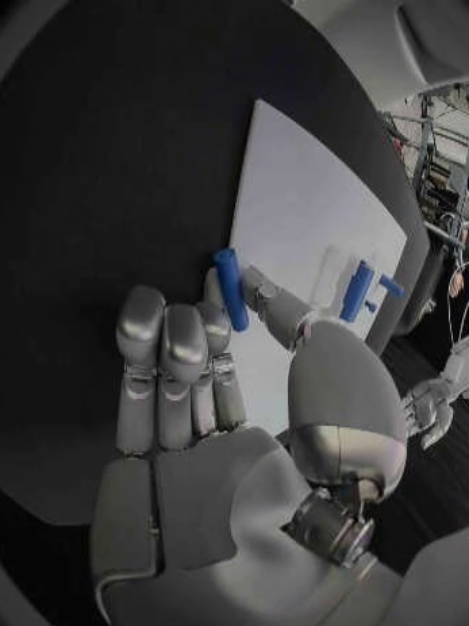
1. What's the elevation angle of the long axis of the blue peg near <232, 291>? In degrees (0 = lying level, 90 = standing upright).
1°
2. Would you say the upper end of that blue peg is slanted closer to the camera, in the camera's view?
yep
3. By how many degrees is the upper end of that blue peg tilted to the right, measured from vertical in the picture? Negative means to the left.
-14
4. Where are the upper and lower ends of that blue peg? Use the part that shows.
<222, 249> and <242, 332>
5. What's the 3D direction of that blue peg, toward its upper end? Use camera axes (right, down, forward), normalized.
(-0.24, -0.75, -0.62)
